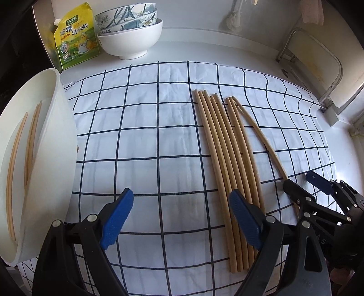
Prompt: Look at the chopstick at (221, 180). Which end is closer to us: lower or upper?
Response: the lower end

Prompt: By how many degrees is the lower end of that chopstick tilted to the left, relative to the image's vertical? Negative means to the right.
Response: -11

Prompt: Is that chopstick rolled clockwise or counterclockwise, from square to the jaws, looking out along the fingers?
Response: counterclockwise

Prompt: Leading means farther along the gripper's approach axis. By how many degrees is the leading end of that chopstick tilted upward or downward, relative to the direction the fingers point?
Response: upward by 53°

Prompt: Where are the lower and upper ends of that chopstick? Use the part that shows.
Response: (232, 273) and (198, 88)

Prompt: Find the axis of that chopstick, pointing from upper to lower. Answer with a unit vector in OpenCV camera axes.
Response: (0.13, 0.91, -0.40)

